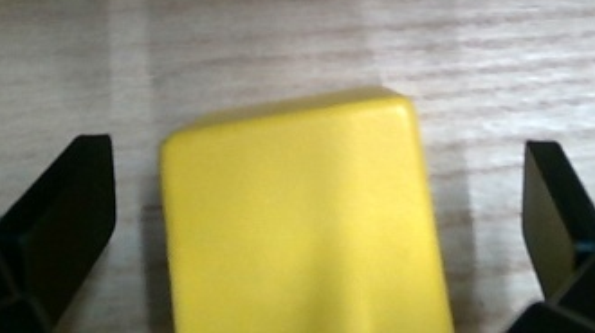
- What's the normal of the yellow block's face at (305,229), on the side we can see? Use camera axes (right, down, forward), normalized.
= (0.00, 0.16, -0.99)
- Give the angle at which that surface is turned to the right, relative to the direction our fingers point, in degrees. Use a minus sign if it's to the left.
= 6
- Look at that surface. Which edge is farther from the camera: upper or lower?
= The lower edge.
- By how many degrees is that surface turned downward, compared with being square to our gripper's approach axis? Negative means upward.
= -18
